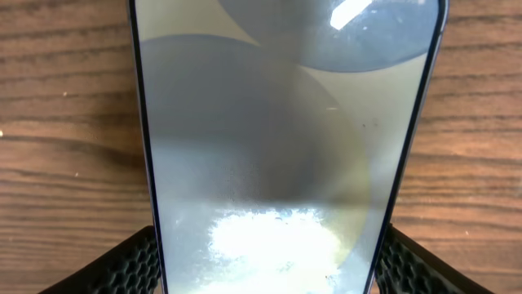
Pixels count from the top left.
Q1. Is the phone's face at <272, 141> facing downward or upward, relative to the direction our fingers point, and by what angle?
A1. Upward by 6°

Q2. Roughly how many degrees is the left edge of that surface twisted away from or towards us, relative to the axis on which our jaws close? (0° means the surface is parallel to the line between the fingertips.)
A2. Away from us by 1°

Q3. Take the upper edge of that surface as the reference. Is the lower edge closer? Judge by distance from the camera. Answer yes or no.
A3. No

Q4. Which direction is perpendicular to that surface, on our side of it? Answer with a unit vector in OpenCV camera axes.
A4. x=-0.02, y=0.35, z=-0.94

